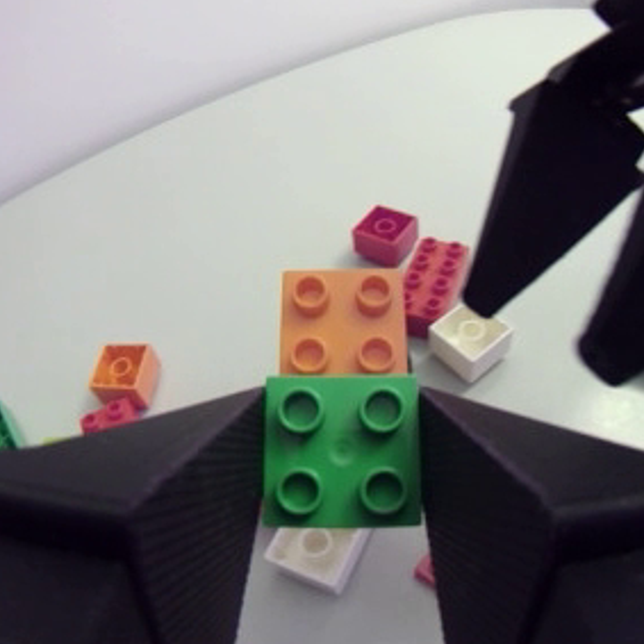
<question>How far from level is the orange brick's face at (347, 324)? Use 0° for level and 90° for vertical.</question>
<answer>16°</answer>
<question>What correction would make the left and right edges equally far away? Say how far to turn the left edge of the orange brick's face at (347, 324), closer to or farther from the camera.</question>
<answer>turn it 2° closer to the camera</answer>
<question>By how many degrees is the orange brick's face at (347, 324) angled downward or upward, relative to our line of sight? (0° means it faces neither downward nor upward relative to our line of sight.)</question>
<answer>25° upward</answer>
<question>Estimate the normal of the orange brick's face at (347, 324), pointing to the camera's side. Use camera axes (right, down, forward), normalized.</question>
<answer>x=-0.08, y=-0.43, z=-0.90</answer>
